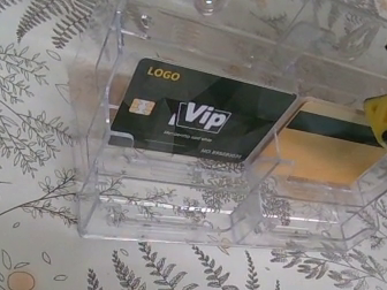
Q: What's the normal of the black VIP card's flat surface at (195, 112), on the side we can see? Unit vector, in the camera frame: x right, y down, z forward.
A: x=0.24, y=0.75, z=-0.62
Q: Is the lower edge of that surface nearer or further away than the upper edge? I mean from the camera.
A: further away
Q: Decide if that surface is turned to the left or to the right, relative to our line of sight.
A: to the right
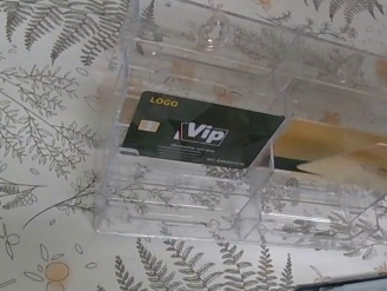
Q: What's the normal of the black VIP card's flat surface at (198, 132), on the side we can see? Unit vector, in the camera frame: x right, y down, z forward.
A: x=0.12, y=0.77, z=-0.63
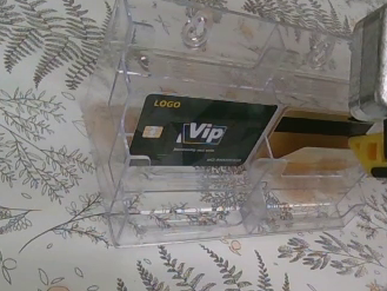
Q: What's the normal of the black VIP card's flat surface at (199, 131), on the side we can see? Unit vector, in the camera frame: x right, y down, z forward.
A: x=0.34, y=0.69, z=-0.64
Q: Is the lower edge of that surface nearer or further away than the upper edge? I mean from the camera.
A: further away
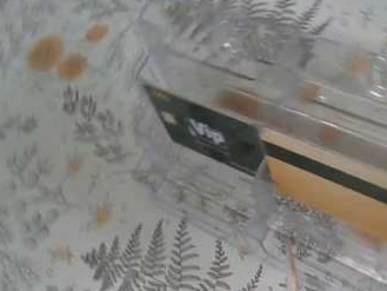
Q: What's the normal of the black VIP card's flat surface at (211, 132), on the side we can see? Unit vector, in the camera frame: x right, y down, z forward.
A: x=-0.60, y=0.70, z=-0.39
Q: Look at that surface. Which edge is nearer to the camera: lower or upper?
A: the upper edge
